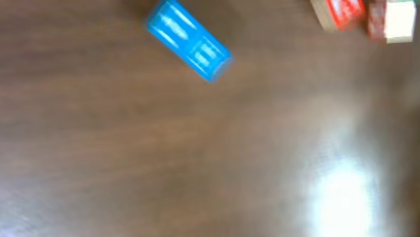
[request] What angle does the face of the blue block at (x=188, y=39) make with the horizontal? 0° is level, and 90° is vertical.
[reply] 1 deg
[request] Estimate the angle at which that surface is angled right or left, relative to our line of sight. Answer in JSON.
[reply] {"direction": "right", "degrees": 4}
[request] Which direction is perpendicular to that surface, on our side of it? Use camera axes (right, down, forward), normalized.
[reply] [0.12, 0.25, -0.96]
